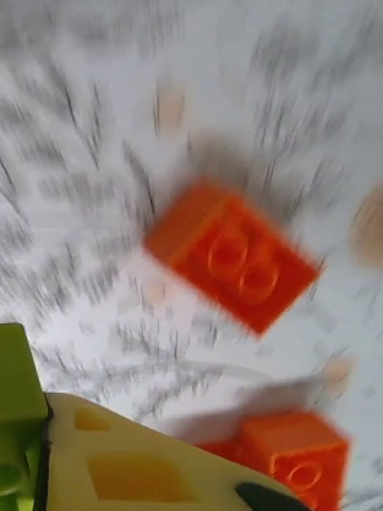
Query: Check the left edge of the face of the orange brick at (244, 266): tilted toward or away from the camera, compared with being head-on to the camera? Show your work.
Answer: Normal (right, down, forward): [0.48, 0.34, -0.81]
Result: toward
